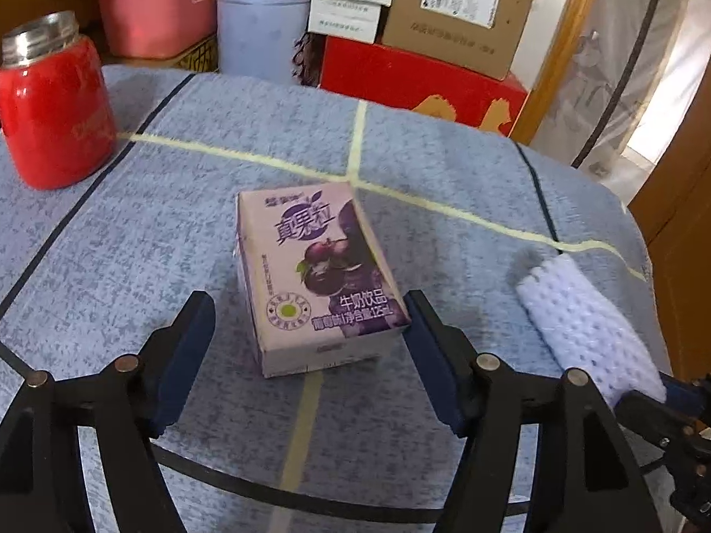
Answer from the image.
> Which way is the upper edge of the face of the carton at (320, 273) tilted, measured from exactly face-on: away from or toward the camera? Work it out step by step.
Normal (right, down, forward): [0.16, -0.51, -0.85]
Result: Away.
